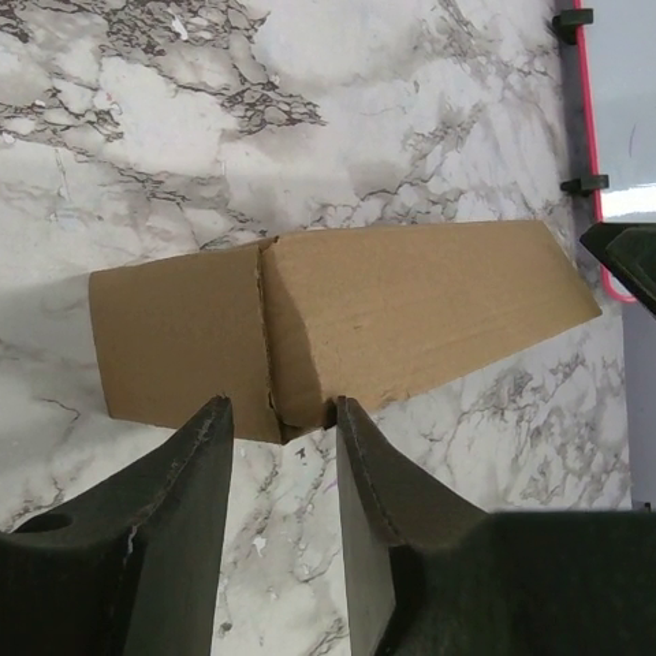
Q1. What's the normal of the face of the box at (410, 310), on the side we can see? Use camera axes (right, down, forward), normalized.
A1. [0.67, -0.30, -0.68]

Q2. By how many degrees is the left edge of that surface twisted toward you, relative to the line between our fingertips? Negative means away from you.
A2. 40

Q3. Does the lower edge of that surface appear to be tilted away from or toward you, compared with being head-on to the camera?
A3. toward me

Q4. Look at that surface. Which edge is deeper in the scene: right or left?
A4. the right edge

